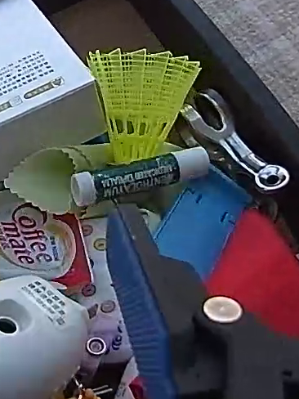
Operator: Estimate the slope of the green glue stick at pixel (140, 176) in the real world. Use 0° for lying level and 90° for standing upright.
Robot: 17 deg
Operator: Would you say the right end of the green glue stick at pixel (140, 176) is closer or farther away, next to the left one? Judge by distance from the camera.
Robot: farther away
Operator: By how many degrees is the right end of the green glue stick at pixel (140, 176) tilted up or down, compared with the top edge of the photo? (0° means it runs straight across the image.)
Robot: 14 deg up
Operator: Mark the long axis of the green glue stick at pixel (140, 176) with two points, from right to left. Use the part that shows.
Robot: (209, 157) and (71, 193)
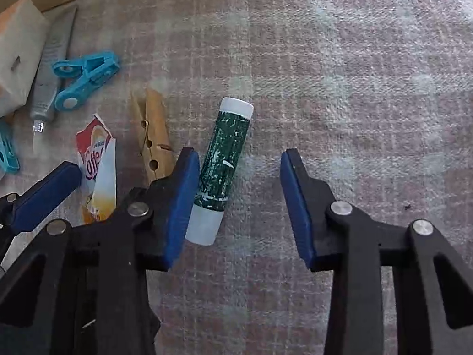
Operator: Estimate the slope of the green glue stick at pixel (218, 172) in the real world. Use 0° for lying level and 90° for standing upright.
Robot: 0 deg
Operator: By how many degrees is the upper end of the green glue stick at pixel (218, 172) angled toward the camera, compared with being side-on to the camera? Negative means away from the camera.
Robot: 5
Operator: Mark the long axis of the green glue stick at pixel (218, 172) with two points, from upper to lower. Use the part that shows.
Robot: (238, 99) and (199, 244)
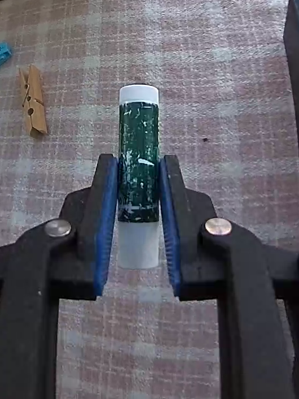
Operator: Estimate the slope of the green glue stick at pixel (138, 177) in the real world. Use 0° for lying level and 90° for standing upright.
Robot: 5 deg
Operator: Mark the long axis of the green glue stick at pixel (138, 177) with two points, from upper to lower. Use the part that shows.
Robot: (138, 84) and (139, 269)
